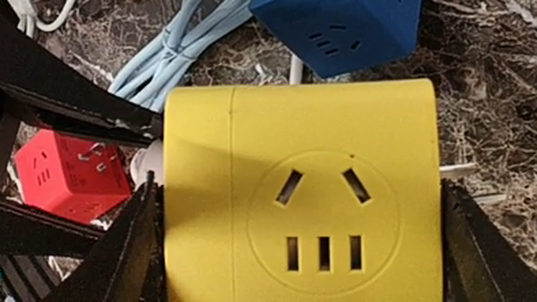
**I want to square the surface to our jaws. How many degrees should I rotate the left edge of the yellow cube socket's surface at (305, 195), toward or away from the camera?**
turn it 3 degrees toward the camera

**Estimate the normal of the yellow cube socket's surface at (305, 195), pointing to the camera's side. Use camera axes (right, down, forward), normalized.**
x=-0.17, y=-0.01, z=-0.99

